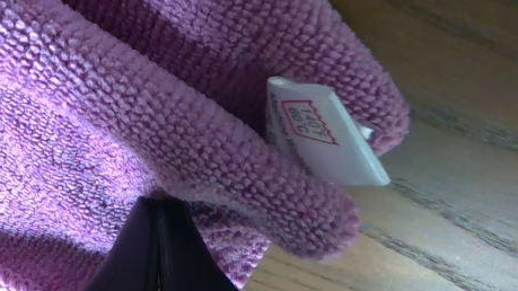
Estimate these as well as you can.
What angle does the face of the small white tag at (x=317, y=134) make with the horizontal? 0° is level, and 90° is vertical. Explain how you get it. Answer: Normal (right, down, forward): [-0.49, 0.60, -0.63]
Up: [0.08, 0.61, -0.79]
Result: 34°.
